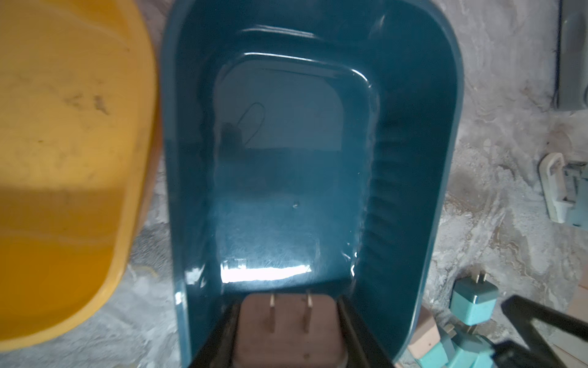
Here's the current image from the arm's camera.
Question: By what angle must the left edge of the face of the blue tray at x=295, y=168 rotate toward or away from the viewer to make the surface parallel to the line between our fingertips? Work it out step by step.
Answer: Normal (right, down, forward): [0.28, 0.22, -0.94]
Line between the fingertips: [1.00, 0.00, 0.02]
Result: Turn it 15 degrees away from the viewer

